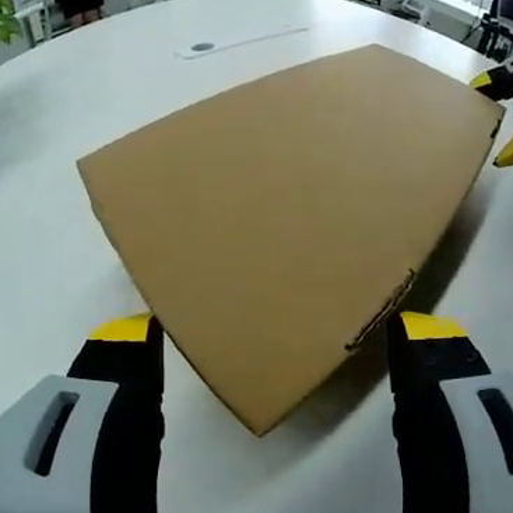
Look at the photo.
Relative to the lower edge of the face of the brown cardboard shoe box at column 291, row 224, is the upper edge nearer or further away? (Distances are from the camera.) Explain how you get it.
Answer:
Normal (right, down, forward): x=0.00, y=-0.46, z=-0.89
Result: Further away.
